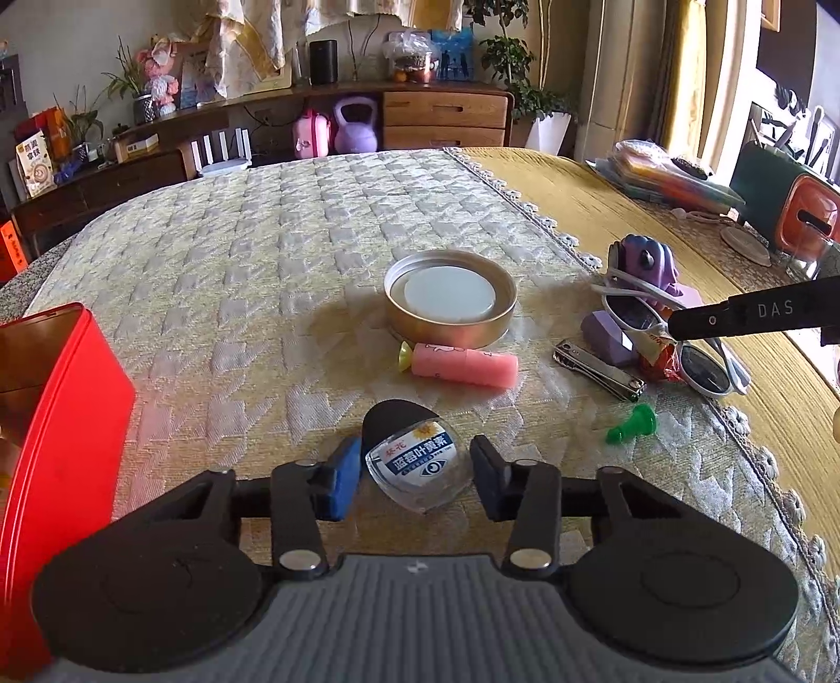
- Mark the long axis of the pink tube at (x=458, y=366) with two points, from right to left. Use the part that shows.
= (x=518, y=376) and (x=399, y=355)
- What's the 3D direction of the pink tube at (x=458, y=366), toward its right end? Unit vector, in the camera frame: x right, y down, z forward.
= (0.98, 0.17, -0.11)
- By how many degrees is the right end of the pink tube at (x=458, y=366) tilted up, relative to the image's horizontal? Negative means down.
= -10
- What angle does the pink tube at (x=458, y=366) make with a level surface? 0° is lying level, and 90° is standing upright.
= 1°
